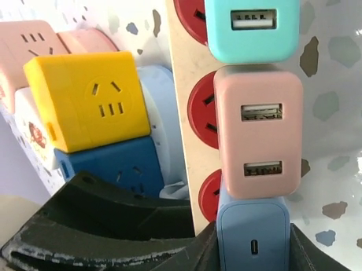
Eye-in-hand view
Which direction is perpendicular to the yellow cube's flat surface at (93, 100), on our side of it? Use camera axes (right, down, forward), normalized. x=0.48, y=0.08, z=-0.87
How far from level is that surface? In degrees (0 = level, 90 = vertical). 82 deg
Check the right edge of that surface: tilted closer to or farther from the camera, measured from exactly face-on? farther from the camera
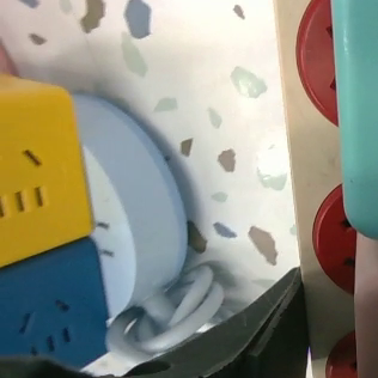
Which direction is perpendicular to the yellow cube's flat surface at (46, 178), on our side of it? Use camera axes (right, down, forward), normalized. x=0.70, y=0.21, z=-0.68
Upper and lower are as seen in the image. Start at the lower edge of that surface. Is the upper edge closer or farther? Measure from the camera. closer
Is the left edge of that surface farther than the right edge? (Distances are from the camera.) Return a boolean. false
